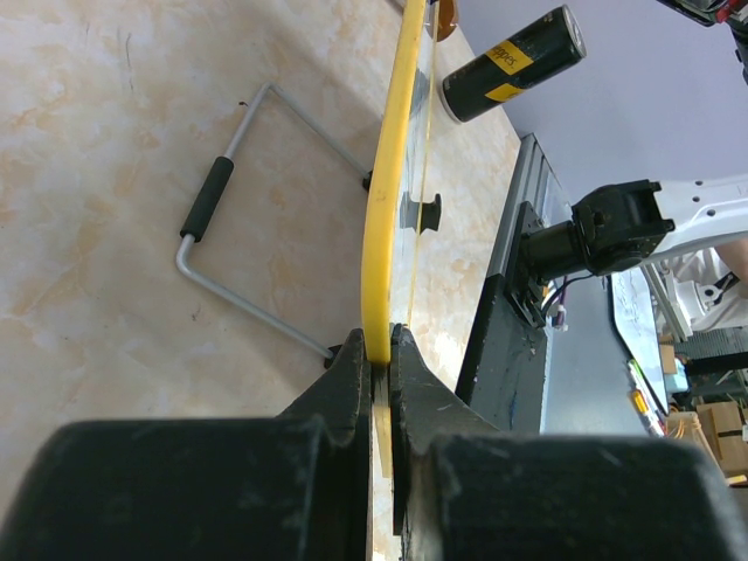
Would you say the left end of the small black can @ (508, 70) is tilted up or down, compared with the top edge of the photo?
down
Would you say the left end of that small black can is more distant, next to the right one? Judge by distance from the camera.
yep
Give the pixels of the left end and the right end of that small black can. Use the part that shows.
(446, 107) and (579, 27)
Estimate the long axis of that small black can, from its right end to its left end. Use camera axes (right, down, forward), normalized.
x=-0.73, y=0.27, z=0.62
